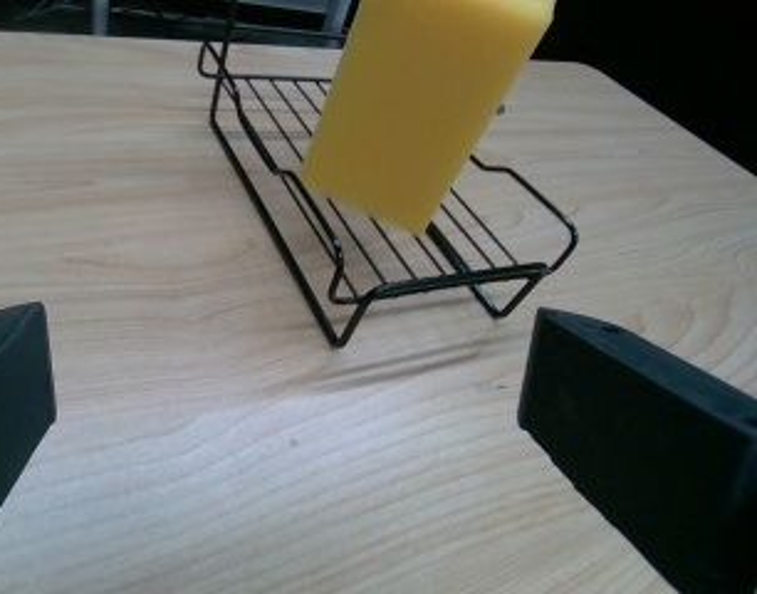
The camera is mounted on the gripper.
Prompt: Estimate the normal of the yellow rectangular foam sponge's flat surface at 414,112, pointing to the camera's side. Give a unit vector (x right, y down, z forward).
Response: [-0.18, 0.61, -0.78]

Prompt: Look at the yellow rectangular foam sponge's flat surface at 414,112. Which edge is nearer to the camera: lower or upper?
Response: upper

